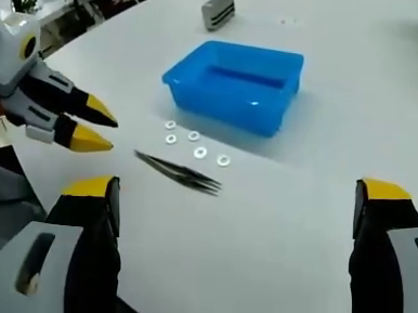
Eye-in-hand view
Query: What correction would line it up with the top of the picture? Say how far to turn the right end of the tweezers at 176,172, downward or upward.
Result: Turn it up by 24 degrees.
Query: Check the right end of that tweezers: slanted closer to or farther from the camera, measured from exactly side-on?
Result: Closer.
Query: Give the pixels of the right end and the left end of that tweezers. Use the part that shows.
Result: 220,190 and 134,152
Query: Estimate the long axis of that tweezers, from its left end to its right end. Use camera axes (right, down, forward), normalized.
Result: [0.86, 0.30, -0.41]
